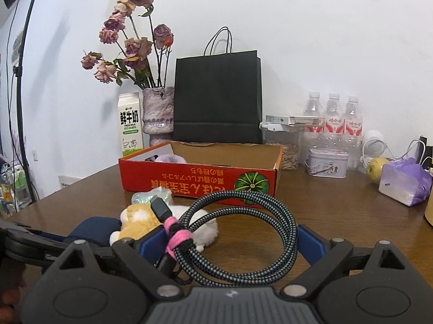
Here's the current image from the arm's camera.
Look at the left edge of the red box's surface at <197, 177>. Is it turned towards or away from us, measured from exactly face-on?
away
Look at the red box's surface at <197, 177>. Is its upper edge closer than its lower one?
yes
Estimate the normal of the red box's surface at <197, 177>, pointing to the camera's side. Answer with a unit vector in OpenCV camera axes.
x=-0.32, y=0.29, z=-0.90
